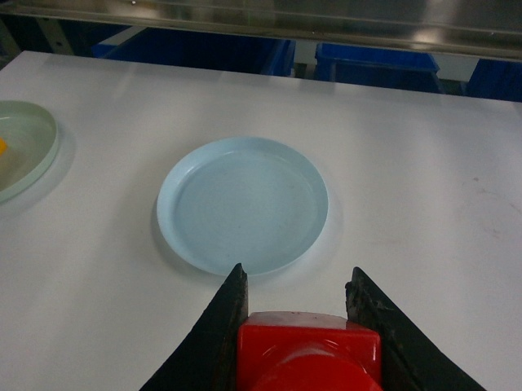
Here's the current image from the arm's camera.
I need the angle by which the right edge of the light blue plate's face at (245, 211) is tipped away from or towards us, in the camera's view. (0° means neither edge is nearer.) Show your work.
Normal (right, down, forward): x=0.00, y=-0.59, z=-0.81
Result: 3 degrees towards us
